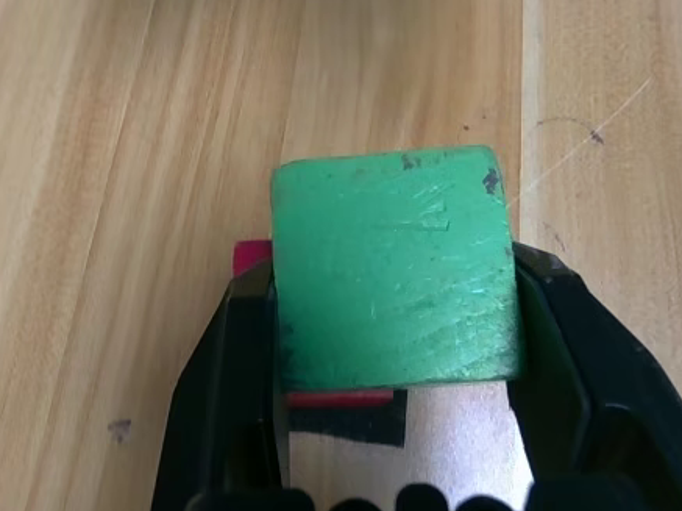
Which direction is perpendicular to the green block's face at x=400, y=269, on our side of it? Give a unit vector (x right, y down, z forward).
x=-0.06, y=-0.24, z=-0.97
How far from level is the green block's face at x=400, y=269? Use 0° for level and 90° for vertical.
6°
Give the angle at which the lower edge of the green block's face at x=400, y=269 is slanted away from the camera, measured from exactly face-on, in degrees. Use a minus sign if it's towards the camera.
-13
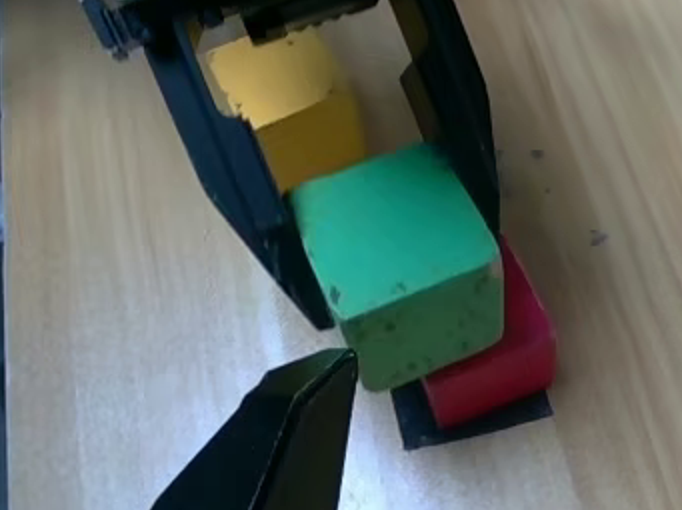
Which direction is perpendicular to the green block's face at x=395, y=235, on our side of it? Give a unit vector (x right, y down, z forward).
x=-0.16, y=-0.60, z=-0.78
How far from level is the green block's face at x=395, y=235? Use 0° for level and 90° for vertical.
5°
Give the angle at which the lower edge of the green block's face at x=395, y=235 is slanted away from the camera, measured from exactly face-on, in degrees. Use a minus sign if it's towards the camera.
-39
